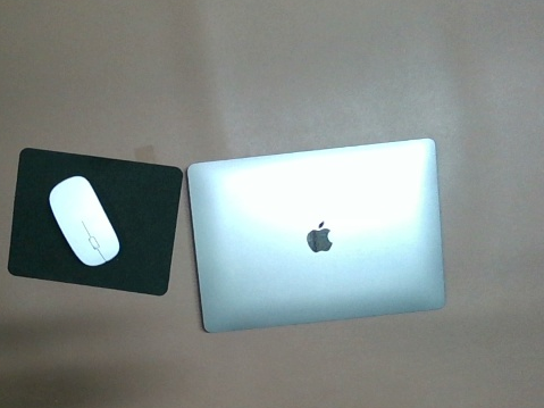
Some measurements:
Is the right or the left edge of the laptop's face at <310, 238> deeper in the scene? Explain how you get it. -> Normal (right, down, forward): x=0.17, y=-0.06, z=-0.98
Result: The right edge
